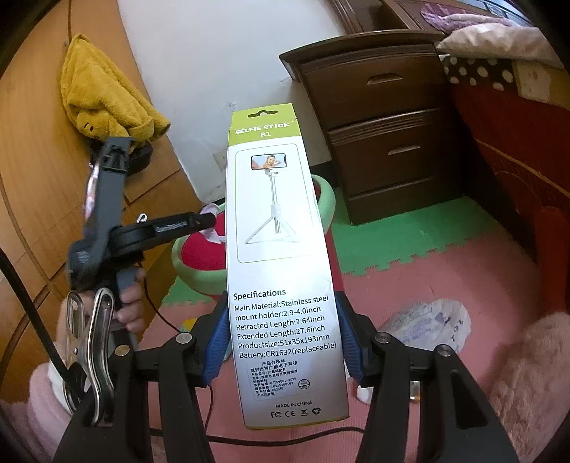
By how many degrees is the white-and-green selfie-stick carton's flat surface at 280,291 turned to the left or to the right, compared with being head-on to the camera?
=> left by 3°
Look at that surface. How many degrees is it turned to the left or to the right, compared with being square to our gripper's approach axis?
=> left by 2°
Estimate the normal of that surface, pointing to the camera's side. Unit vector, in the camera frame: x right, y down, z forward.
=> x=-0.02, y=-0.37, z=-0.93
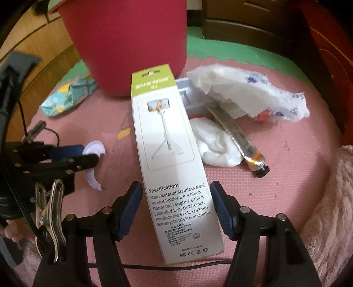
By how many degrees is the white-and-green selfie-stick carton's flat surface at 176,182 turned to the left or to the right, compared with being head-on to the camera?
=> left by 2°
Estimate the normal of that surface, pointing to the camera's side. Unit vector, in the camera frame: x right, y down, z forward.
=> x=-0.03, y=-0.35, z=-0.94
